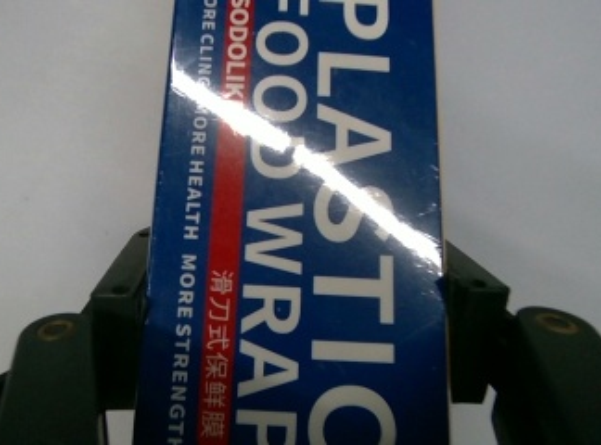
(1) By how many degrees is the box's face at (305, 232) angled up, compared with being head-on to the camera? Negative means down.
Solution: 10
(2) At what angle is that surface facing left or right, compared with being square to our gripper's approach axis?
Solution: 1° right
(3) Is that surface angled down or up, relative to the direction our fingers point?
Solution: Up
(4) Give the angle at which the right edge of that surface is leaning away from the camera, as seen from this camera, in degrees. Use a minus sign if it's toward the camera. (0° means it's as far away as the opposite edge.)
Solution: 9
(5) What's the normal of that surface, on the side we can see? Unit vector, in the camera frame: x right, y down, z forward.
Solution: x=0.15, y=-0.19, z=-0.97
